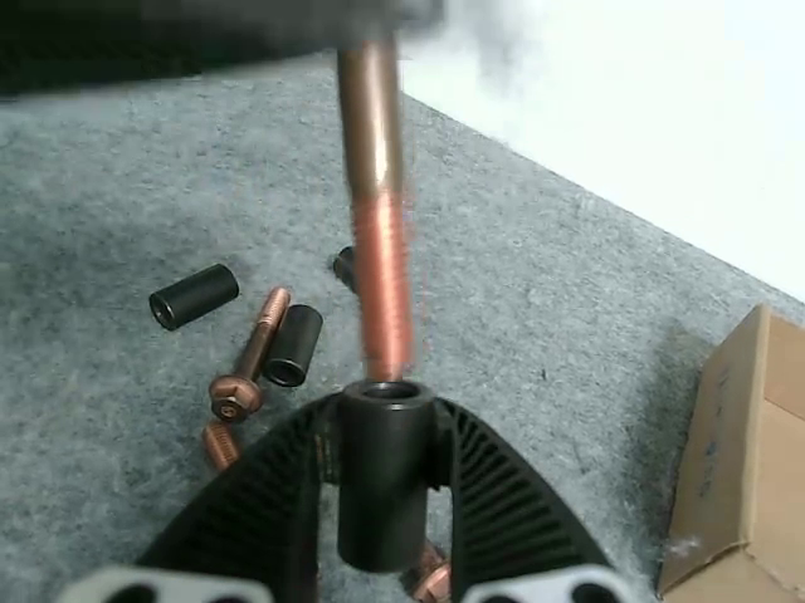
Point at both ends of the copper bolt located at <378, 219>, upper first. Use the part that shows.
<365, 41> and <390, 380>
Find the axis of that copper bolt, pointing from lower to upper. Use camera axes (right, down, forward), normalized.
(-0.07, -0.99, -0.13)
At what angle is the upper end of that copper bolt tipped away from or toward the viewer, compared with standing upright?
35 degrees away.
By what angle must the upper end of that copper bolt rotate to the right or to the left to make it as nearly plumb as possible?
Turn it 23 degrees right.
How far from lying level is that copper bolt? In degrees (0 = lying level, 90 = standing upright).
51 degrees.
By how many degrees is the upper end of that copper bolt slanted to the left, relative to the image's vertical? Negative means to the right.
4
